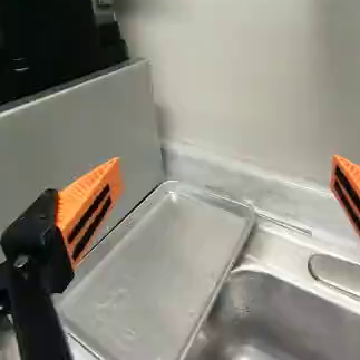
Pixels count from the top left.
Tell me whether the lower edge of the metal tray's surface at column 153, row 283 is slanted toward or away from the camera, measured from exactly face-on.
toward
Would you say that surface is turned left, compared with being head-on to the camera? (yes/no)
yes
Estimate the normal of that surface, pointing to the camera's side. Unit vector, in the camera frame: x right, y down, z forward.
(-0.09, -0.78, -0.62)
